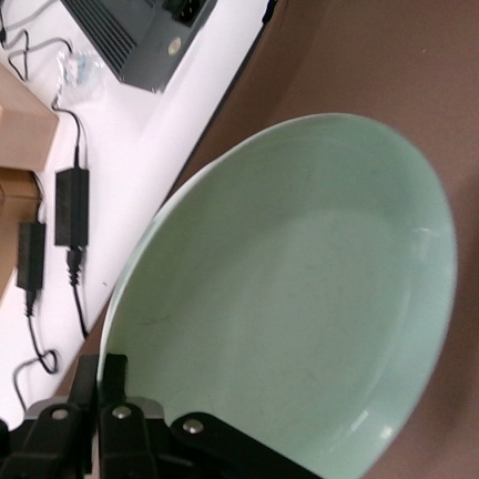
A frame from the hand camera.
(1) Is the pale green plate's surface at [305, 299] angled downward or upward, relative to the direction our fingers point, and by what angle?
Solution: down by 9 degrees
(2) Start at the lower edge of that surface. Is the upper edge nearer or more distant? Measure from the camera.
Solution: nearer
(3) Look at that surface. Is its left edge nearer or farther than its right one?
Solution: nearer
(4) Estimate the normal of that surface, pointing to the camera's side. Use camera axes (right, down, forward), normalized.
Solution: x=0.49, y=0.27, z=-0.83
